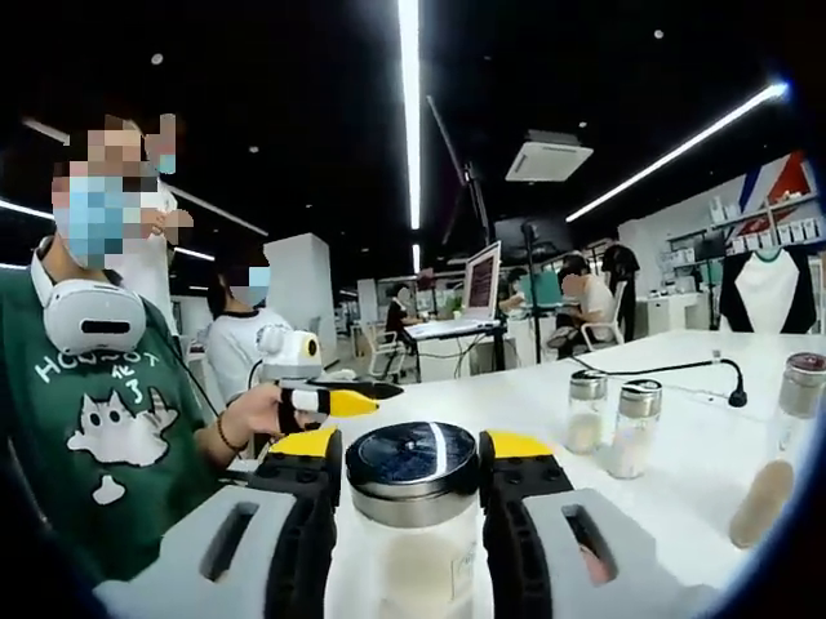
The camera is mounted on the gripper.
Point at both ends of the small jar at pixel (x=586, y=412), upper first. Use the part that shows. (x=589, y=370) and (x=580, y=453)
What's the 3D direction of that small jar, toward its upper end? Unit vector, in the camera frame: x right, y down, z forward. [-0.06, -1.00, 0.03]
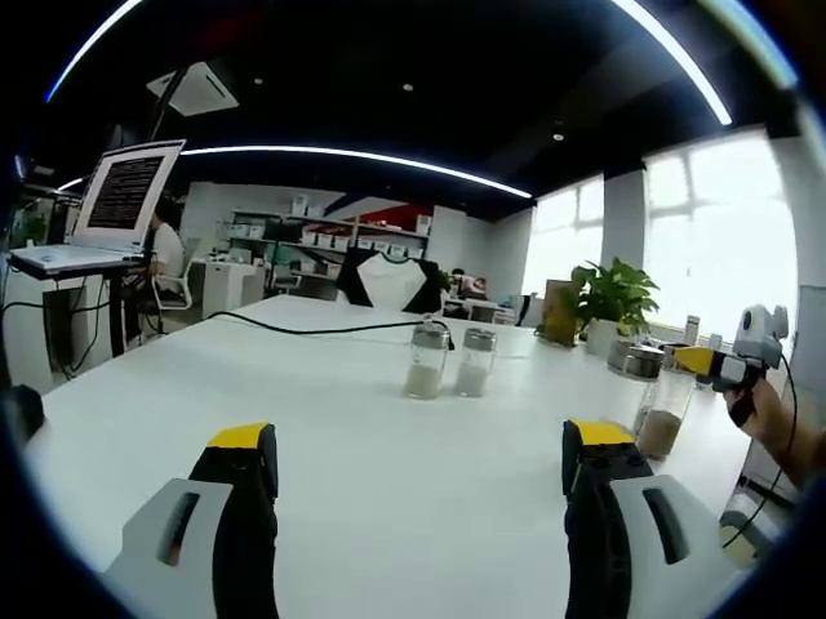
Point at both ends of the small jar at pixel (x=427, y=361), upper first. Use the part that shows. (x=433, y=323) and (x=421, y=398)
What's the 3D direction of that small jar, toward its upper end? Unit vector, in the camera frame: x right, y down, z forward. [0.14, -0.99, -0.07]
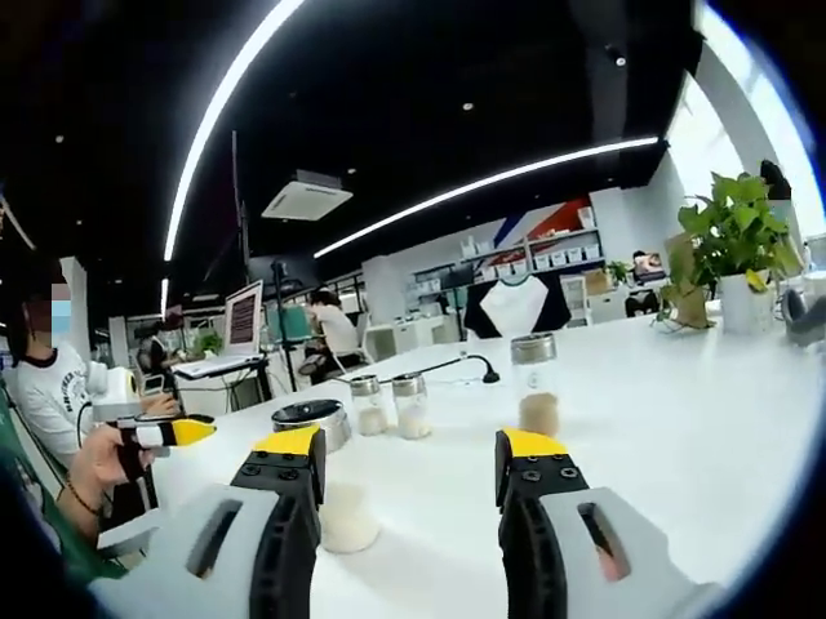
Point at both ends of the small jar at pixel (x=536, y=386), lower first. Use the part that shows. (x=539, y=438) and (x=529, y=335)
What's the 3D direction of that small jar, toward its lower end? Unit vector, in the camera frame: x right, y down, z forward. [0.20, 0.98, -0.01]
